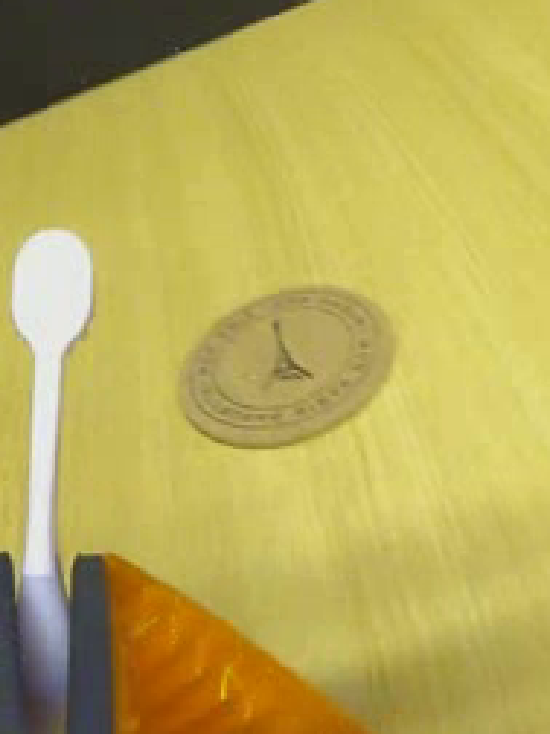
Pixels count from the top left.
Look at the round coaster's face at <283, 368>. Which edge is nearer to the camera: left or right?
The right edge.
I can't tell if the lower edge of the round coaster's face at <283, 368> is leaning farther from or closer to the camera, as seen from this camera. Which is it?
Closer to the camera.
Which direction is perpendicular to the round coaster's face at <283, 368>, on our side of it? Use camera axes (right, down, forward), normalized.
x=-0.32, y=-0.63, z=-0.71
